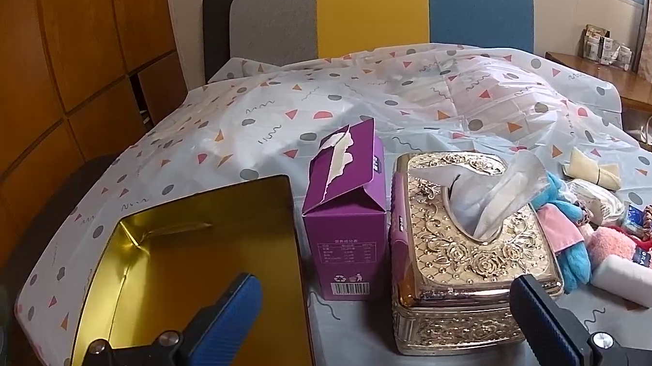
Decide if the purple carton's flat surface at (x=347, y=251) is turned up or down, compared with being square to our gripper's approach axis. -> Down
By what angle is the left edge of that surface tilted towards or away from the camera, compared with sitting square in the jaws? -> Towards by 6 degrees
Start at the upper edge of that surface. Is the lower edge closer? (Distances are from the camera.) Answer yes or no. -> No
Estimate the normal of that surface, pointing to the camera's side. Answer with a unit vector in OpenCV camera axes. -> [-0.04, 0.59, -0.80]
